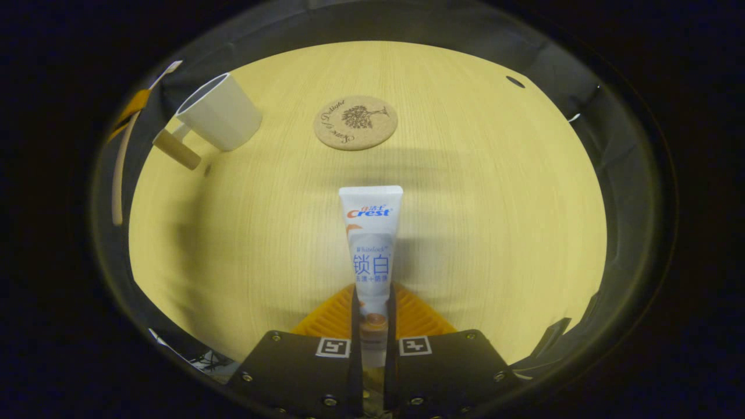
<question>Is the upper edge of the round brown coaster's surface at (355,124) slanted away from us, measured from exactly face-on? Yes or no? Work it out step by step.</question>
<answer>Normal (right, down, forward): (0.01, -0.20, -0.98)
Result: Yes.</answer>
